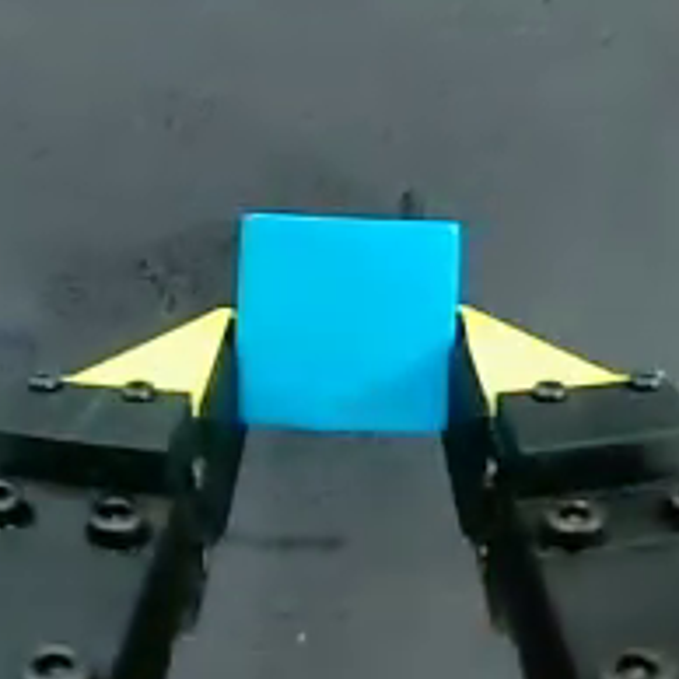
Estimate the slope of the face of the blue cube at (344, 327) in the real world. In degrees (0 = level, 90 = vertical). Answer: 3°
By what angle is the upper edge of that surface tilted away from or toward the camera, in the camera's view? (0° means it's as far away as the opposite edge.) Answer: 5° toward the camera
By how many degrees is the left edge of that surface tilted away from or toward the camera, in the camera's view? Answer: 1° away from the camera
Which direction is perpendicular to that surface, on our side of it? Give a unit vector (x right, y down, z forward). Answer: (-0.03, 0.11, -0.99)
